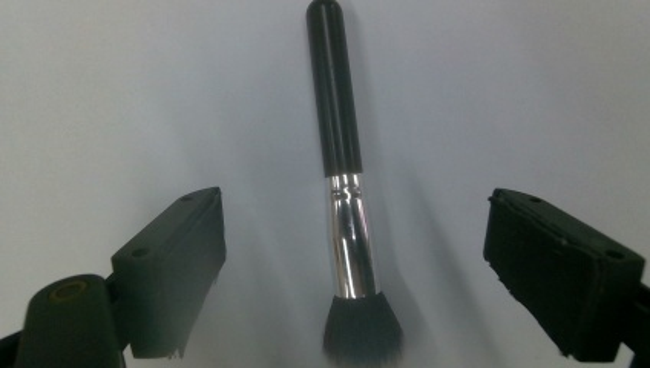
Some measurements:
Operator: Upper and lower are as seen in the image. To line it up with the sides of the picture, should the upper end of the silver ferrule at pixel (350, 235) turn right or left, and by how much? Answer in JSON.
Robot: {"turn": "right", "degrees": 6}
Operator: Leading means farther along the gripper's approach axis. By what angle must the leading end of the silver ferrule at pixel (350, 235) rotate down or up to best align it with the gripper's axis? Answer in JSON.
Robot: {"turn": "down", "degrees": 68}
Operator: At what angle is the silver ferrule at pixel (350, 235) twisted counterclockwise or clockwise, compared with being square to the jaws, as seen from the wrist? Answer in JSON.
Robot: {"direction": "counterclockwise", "degrees": 6}
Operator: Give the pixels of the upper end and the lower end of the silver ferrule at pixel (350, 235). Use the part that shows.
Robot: (344, 175) and (356, 298)
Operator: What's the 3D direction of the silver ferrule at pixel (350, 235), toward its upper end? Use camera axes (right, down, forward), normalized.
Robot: [-0.10, -0.99, 0.06]
